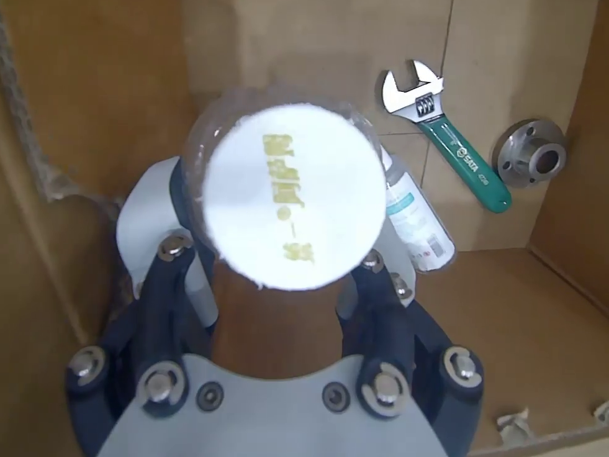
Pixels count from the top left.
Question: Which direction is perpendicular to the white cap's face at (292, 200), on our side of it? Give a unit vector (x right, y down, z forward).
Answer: [0.16, 0.25, -0.95]

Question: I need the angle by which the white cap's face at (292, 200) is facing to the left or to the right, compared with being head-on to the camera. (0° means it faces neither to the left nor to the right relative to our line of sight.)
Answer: 7° to the right

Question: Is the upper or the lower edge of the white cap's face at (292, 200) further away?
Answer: The lower edge

